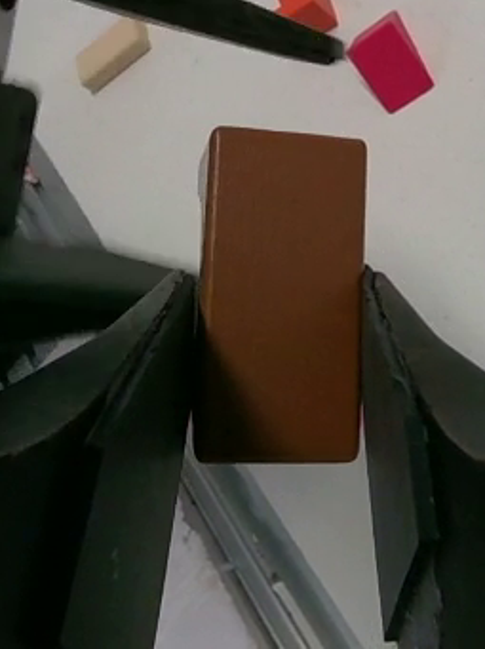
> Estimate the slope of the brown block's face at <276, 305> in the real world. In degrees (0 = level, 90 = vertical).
46°.
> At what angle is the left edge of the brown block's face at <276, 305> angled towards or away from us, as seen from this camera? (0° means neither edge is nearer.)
9° towards.
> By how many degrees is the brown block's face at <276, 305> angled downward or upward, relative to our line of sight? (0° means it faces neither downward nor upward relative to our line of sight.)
0°.
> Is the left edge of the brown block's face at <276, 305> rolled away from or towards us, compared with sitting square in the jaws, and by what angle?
12° towards.
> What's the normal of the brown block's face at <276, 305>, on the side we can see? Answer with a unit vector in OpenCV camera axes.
x=0.12, y=0.02, z=-0.99
